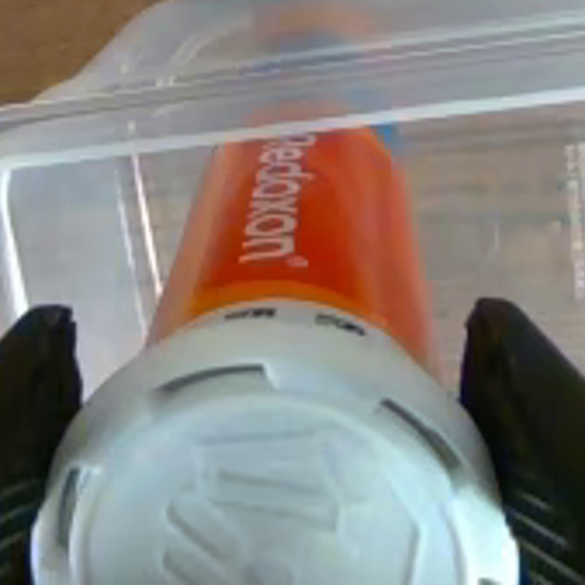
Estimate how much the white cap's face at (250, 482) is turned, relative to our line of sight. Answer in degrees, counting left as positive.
5

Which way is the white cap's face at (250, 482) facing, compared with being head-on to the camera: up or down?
Down.

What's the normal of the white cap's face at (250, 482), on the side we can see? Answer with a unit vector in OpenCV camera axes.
x=-0.04, y=0.23, z=-0.97

